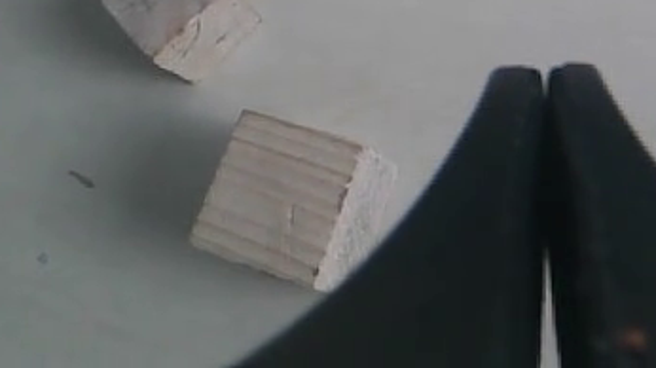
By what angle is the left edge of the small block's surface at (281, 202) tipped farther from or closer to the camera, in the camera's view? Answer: Farther by 22°
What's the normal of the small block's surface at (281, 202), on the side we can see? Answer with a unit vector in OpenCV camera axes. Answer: [-0.33, -0.16, -0.93]
